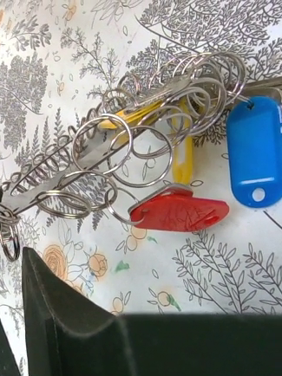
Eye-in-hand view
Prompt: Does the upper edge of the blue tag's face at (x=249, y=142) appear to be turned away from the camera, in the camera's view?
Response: Yes

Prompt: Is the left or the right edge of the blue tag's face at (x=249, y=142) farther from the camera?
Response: Left

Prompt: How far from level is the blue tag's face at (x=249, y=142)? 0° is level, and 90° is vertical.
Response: 2°

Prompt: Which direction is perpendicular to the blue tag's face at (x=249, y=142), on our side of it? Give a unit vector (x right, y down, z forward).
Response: (-0.68, -0.09, -0.73)

